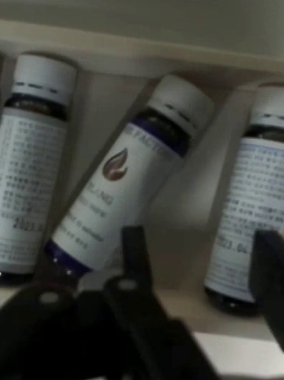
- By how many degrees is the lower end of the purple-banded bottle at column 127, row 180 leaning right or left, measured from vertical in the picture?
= left by 35°
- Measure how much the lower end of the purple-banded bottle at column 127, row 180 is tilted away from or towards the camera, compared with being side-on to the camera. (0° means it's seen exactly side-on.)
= towards by 2°
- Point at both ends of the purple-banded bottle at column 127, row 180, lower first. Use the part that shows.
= column 63, row 273 and column 193, row 84
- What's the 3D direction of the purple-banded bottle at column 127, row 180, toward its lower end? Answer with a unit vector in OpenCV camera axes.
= (-0.57, 0.82, -0.04)
